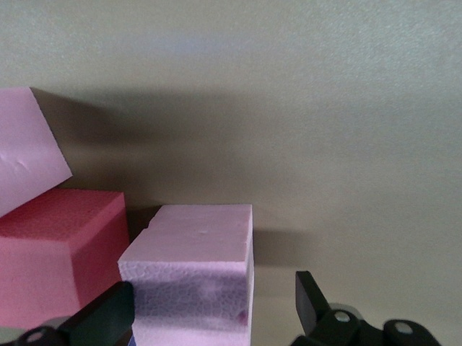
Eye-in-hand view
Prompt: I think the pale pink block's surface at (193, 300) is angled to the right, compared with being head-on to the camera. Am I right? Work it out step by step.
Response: Normal (right, down, forward): x=-0.10, y=0.30, z=-0.95
Result: Nope.

